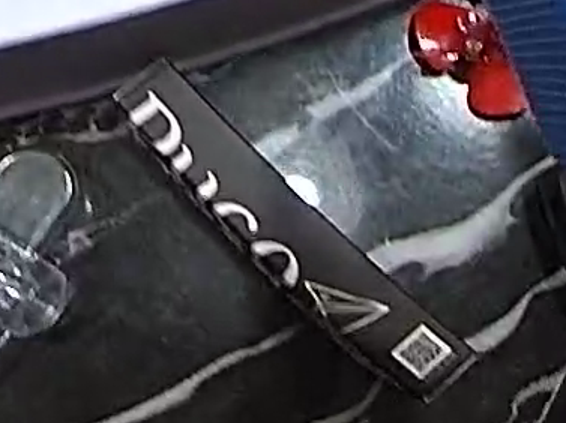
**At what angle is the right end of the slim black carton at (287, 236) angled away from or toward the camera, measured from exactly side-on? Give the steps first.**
Ends: right (451, 380); left (133, 78)
Axis, left to right (right, down, forward): x=0.68, y=0.73, z=-0.03
Result: 0 degrees.

